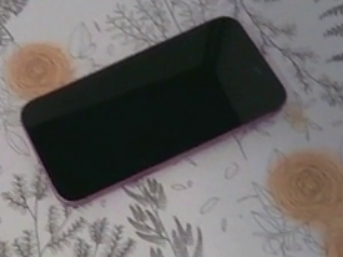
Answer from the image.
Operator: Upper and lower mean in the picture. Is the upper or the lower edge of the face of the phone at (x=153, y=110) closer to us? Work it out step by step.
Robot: Normal (right, down, forward): (0.09, -0.37, -0.93)
Result: Lower
